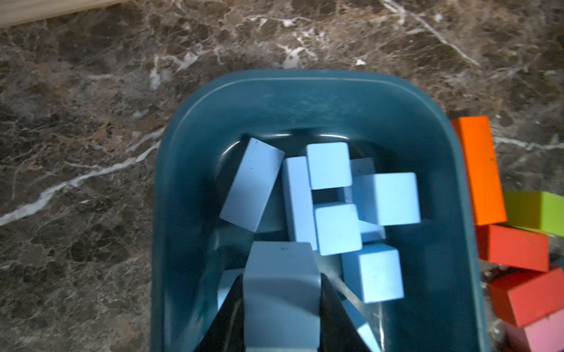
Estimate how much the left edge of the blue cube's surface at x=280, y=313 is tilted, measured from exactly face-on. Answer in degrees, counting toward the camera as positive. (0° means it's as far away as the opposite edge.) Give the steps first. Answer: Normal (right, down, forward): (0.03, 0.09, -1.00)
Result: 1
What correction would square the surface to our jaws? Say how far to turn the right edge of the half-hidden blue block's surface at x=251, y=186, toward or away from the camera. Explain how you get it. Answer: Normal (right, down, forward): (0.13, -0.08, -0.99)
Line between the fingertips: (1.00, 0.00, 0.02)
Result: Turn it 6 deg toward the camera.
